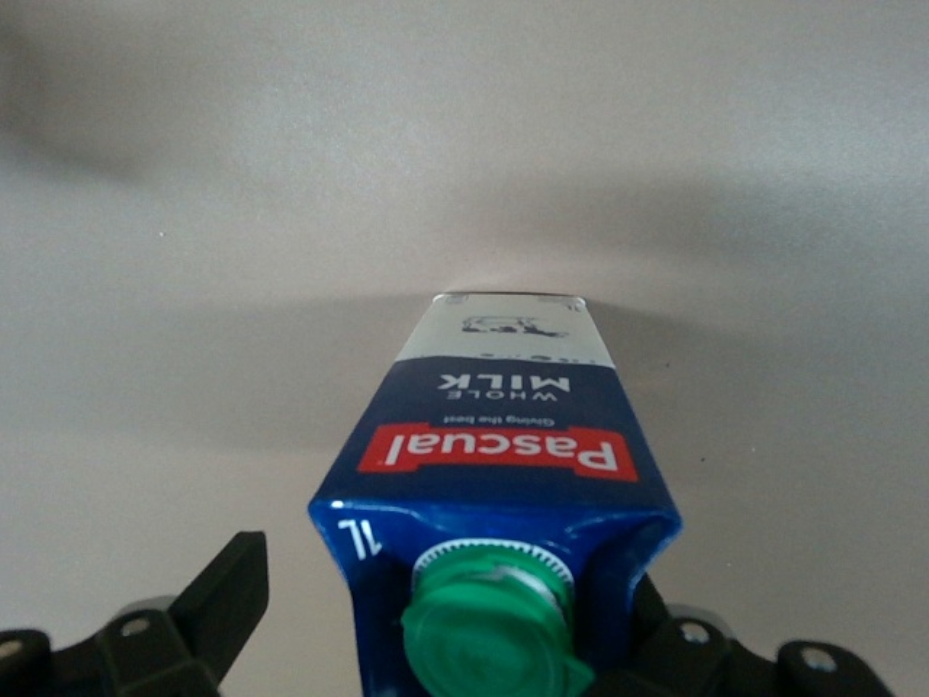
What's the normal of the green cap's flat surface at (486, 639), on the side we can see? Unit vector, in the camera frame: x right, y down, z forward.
[-0.12, 0.21, -0.97]
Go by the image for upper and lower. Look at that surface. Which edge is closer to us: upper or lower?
The upper edge
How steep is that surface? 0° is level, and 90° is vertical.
6 degrees
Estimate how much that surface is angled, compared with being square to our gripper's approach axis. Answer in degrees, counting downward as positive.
8
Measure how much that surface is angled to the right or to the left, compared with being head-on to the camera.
6 degrees to the left
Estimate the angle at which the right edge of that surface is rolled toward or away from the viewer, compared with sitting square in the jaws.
6 degrees toward the viewer
